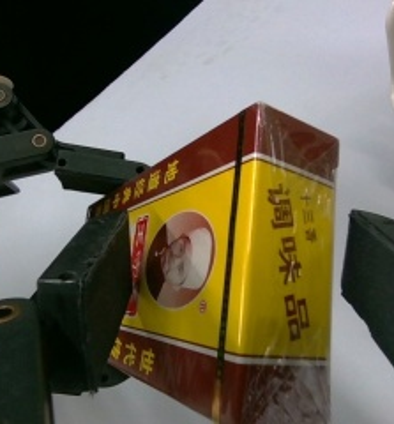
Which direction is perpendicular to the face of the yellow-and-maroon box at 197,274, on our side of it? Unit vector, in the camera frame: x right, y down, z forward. x=-0.86, y=-0.20, z=-0.47
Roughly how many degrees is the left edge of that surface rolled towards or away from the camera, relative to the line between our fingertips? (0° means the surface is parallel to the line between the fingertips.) away by 59 degrees
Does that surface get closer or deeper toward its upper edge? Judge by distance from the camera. deeper
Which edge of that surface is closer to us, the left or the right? right
